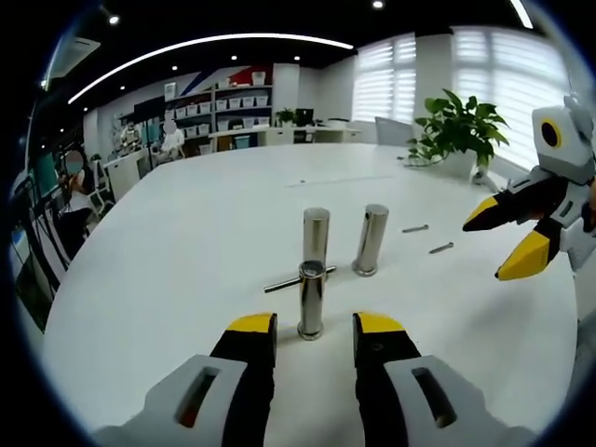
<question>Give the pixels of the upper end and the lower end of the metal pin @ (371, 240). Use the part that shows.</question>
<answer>(378, 204) and (362, 276)</answer>
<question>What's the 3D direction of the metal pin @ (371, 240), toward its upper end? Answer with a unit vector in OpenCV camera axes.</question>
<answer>x=-0.01, y=-0.87, z=-0.49</answer>
